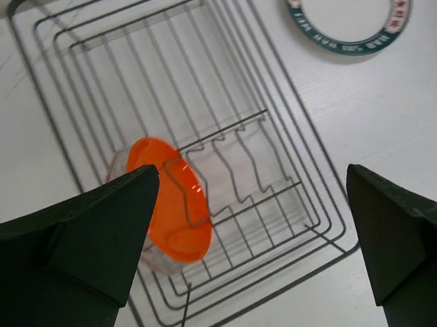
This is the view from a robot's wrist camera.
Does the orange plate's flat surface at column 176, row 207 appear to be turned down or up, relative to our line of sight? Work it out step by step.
Normal (right, down, forward): (0.82, -0.38, -0.43)
Result: Up

